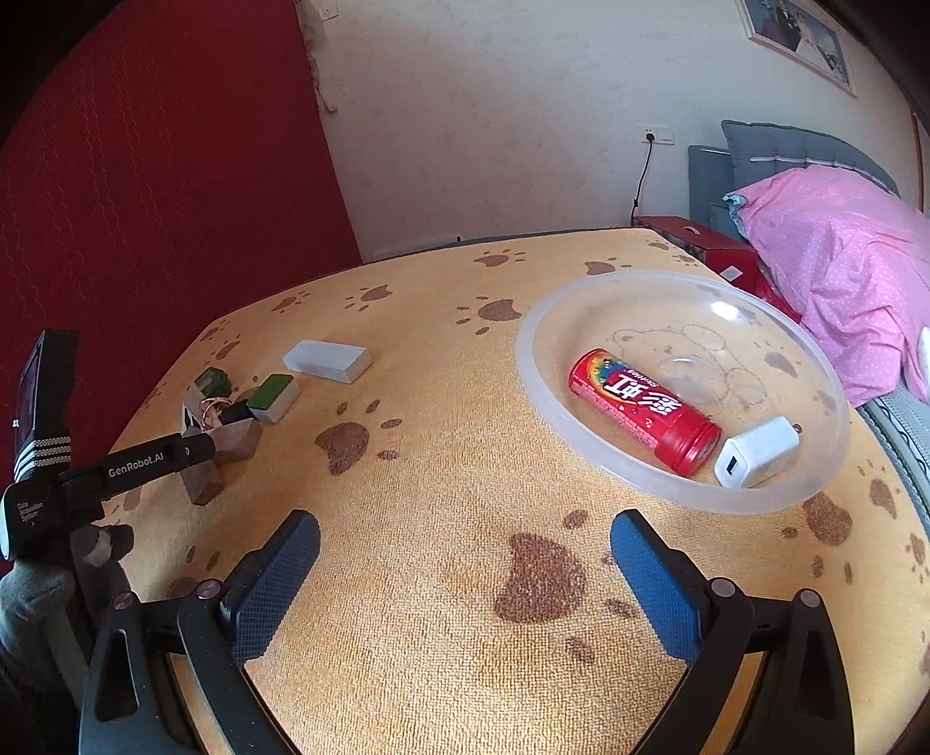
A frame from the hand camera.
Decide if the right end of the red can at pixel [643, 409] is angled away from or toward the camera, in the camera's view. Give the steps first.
Ends: right [706, 459]; left [576, 361]
Axis, left to right (right, down, forward): [0.49, 0.48, -0.73]
Result: Toward.

